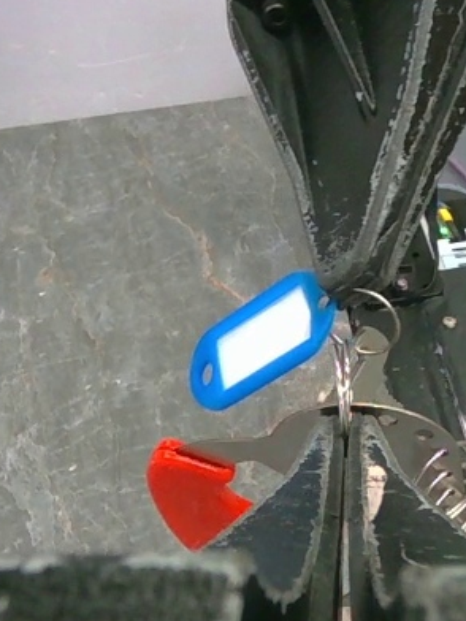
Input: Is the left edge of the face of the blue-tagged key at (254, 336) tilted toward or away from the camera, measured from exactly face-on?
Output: Away from the camera.
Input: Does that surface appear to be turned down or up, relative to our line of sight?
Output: Up.
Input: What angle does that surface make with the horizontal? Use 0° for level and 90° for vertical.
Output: 38 degrees.
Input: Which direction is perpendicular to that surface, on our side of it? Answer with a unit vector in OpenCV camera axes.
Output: [-0.70, -0.31, -0.64]
